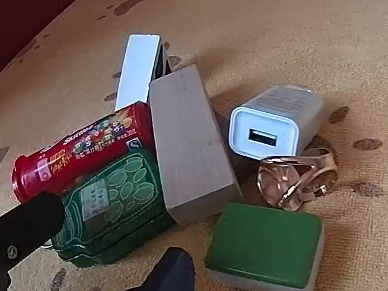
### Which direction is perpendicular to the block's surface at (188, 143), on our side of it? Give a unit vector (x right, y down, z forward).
x=-0.35, y=-0.64, z=-0.68

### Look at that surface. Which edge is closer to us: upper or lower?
the lower edge

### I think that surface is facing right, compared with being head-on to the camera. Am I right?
no

